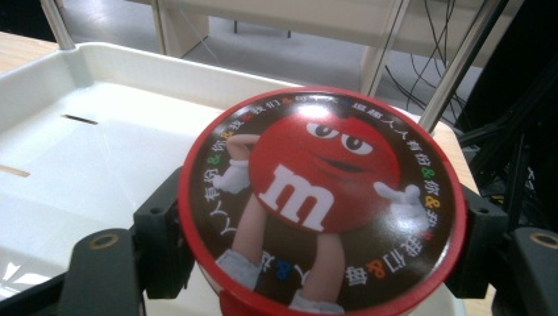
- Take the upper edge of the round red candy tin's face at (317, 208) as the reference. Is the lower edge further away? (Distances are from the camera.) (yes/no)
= No.
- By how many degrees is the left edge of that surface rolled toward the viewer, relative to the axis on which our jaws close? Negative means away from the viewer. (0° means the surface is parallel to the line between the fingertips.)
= 1
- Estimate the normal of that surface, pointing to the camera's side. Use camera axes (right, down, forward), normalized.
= [0.02, -0.62, -0.78]
